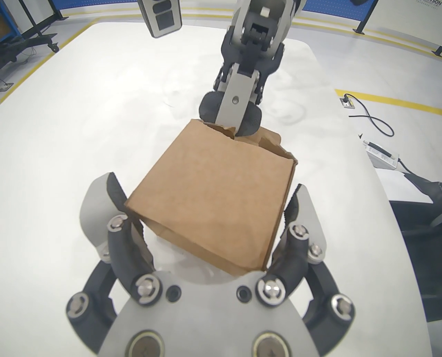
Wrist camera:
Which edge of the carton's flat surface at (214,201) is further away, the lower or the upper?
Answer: The upper edge
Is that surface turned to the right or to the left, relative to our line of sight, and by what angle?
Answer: To the right by 3°
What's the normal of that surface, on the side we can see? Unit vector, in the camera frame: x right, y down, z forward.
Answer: [0.08, -0.54, -0.84]
